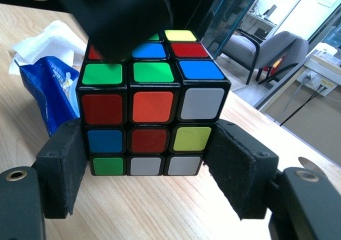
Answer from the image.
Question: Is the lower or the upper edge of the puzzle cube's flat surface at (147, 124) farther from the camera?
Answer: lower

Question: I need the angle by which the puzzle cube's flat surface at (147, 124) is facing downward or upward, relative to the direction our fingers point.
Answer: down by 17 degrees

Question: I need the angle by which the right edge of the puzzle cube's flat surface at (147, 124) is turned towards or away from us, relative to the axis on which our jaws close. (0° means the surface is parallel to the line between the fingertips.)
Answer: away by 2 degrees

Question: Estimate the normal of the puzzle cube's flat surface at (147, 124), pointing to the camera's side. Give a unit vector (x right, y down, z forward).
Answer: x=0.19, y=0.58, z=-0.79

